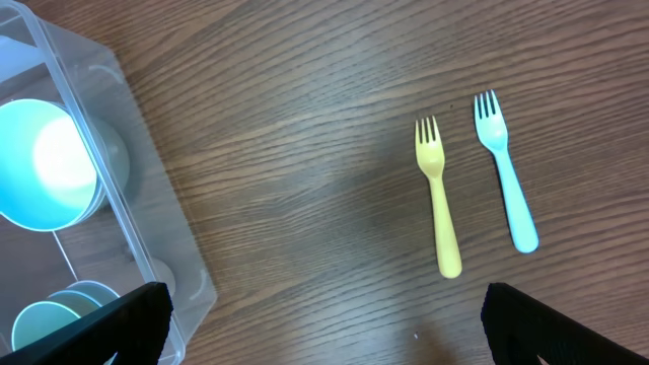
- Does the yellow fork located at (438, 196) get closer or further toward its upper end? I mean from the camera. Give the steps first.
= Ends: upper (423, 118); lower (453, 278)
Axis, lower to upper (right, down, forward): [-0.22, -0.97, -0.11]
Result: Closer.
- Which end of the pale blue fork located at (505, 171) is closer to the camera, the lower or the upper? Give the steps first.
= Ends: lower (531, 252); upper (480, 93)
Axis, upper to lower (right, down, forward): [0.35, 0.93, 0.10]
Result: The upper end.
